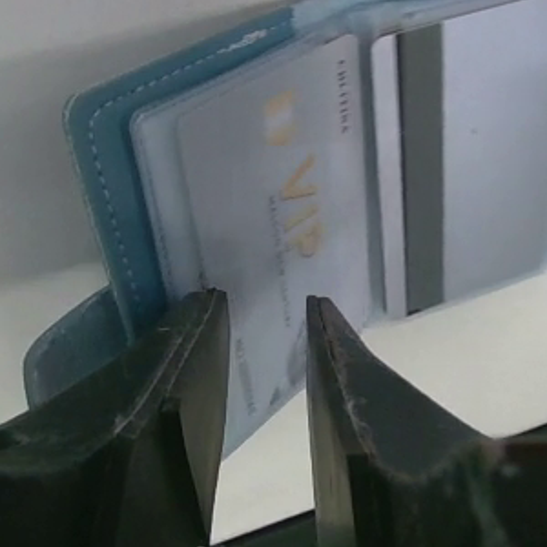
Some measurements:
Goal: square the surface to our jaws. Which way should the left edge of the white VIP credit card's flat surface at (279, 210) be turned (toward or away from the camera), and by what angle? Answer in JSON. {"turn": "away", "degrees": 46}
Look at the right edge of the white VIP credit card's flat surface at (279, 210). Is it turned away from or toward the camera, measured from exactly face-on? Away
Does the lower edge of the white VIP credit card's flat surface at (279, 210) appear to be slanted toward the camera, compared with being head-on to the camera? No
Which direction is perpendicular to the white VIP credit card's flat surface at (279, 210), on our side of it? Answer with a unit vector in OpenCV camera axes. [0.70, 0.36, -0.62]
